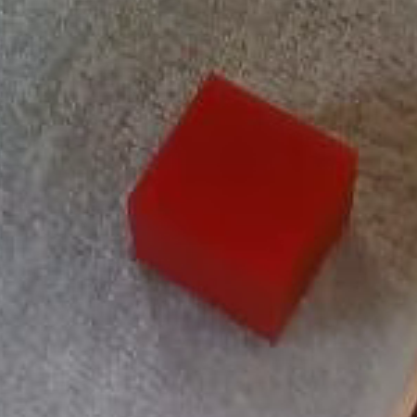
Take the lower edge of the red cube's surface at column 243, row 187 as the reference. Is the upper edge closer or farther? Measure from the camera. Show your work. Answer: Normal (right, down, forward): [0.01, -0.34, -0.94]
Result: Farther.
